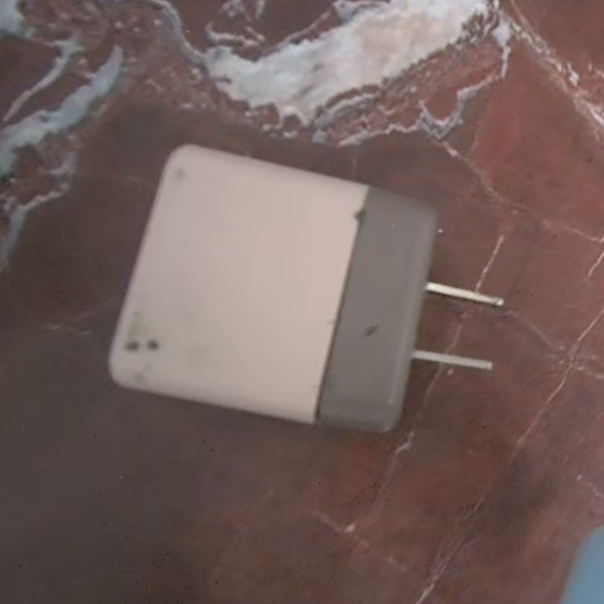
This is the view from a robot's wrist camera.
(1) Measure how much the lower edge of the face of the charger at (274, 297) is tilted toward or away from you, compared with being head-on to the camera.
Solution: toward by 7 degrees
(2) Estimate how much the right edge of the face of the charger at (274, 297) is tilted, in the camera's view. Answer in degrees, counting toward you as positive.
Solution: 10
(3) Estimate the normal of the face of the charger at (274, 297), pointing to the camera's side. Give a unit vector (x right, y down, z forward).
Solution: [-0.15, -0.12, -0.98]
